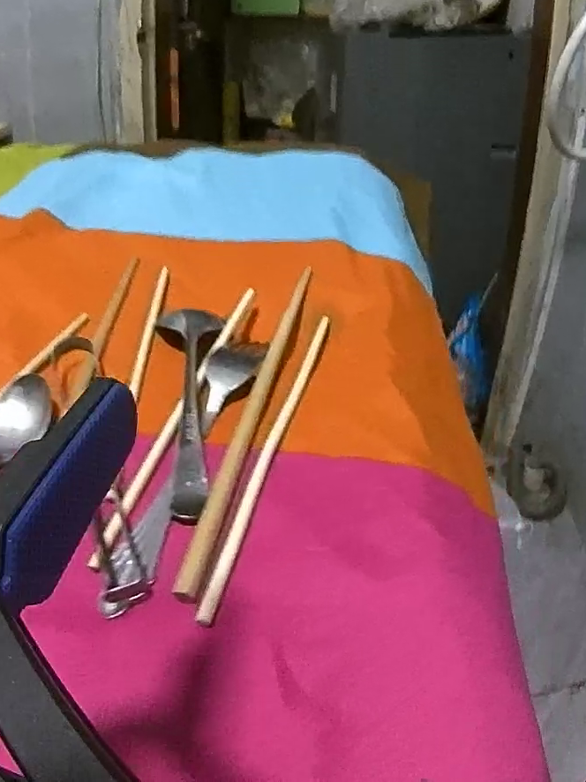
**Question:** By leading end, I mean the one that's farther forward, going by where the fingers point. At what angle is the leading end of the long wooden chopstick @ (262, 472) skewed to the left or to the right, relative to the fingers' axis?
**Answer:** 10° right.

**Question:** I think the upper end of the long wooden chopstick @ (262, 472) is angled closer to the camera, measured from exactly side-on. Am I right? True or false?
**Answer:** False.

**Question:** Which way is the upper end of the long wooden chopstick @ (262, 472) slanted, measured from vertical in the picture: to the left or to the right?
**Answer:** Right.

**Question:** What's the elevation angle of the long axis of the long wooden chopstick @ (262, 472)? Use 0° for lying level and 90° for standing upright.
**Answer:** 2°.

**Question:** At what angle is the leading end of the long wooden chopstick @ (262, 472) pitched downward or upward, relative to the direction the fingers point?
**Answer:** 7° up.

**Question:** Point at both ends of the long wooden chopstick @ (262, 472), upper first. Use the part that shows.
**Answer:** (327, 317) and (198, 623)

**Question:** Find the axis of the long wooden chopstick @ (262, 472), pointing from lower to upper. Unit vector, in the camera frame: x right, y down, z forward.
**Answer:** [0.26, -0.62, 0.74]

